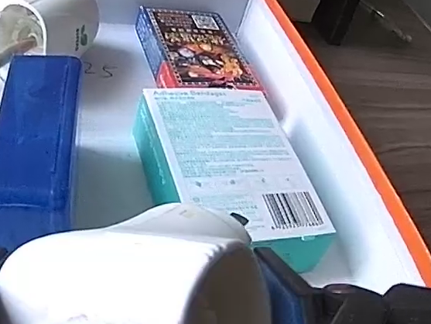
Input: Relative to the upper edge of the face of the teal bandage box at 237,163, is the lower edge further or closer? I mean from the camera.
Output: closer
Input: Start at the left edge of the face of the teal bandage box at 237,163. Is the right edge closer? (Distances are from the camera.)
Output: no
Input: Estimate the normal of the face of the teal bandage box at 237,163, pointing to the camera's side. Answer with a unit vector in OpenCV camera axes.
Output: [0.28, -0.69, -0.67]
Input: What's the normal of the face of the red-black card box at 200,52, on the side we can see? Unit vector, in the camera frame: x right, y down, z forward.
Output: [0.29, -0.69, -0.67]
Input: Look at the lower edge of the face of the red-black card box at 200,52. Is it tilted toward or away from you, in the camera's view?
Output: toward
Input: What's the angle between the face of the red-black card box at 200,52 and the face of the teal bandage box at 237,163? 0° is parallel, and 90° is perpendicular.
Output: 1 degree
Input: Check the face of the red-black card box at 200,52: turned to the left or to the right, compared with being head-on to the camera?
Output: right
